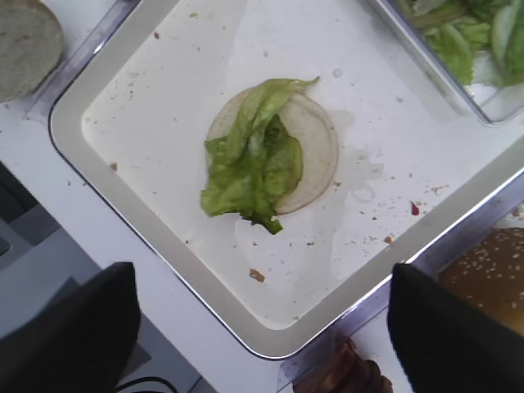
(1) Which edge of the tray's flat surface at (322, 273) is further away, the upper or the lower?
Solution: lower
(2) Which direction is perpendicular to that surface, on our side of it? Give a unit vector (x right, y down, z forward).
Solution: [-0.15, 0.19, -0.97]
